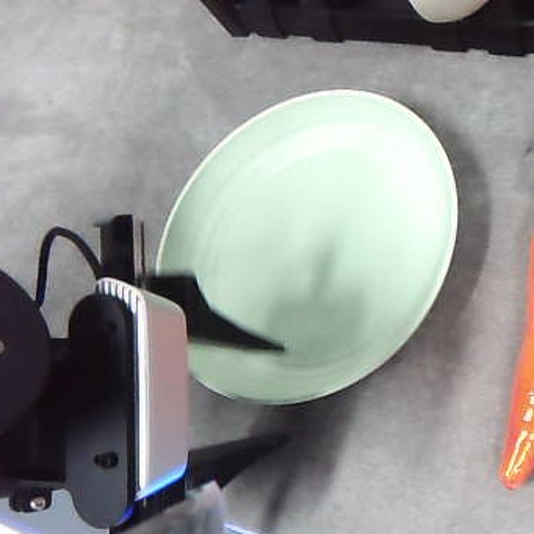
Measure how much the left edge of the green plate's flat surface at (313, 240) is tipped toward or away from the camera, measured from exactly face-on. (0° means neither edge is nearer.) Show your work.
Normal (right, down, forward): x=-0.56, y=-0.38, z=-0.73
Result: 34 degrees away
